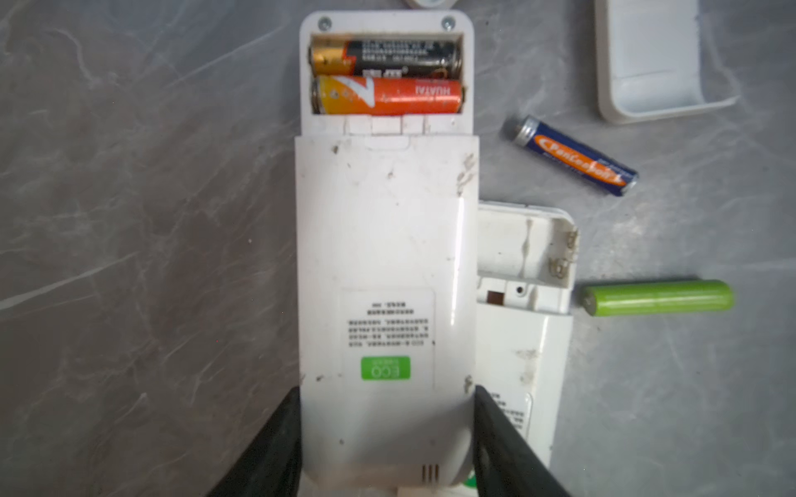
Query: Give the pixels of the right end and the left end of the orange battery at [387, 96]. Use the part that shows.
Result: [463, 97] and [311, 95]
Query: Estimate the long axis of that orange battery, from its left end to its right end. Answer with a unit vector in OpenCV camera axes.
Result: (1.00, 0.01, 0.04)
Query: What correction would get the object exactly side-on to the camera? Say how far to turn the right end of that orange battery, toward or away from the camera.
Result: 0 degrees.
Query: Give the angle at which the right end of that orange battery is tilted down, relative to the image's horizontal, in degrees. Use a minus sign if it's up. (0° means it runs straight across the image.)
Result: 1
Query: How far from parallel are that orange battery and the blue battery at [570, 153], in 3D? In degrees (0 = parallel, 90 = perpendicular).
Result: 30 degrees.
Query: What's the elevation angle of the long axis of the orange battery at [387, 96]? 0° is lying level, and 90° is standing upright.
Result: 10 degrees.
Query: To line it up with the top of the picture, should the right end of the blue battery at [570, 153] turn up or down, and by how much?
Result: Turn it 28 degrees up.
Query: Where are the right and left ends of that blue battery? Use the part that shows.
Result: [632, 186] and [515, 125]
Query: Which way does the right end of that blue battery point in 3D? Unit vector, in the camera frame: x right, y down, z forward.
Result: (0.86, 0.50, -0.08)
